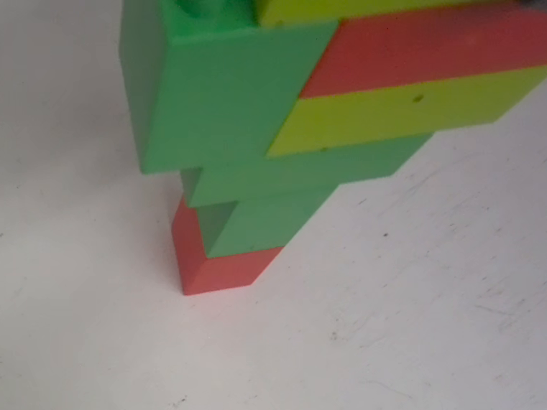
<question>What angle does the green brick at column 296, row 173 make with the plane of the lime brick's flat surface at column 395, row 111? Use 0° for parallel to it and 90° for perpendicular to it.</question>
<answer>3°</answer>
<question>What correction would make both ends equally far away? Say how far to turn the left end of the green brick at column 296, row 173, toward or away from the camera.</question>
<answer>turn it away from the camera by 22°</answer>
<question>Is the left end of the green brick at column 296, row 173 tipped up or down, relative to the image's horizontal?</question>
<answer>down</answer>
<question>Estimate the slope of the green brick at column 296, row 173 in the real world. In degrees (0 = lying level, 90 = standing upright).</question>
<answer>6°</answer>
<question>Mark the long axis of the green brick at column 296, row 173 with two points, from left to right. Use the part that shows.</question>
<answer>column 183, row 193 and column 429, row 149</answer>
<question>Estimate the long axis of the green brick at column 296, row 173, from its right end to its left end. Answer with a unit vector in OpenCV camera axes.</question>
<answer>[-0.94, 0.10, -0.32]</answer>
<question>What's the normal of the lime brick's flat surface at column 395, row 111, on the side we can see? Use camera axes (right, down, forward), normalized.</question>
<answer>[0.18, 0.89, -0.42]</answer>
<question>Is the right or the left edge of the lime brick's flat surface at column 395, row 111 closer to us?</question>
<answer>left</answer>
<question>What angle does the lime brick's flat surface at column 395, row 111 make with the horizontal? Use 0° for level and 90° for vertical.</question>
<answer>87°</answer>
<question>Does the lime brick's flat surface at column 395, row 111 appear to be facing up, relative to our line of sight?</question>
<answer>no</answer>
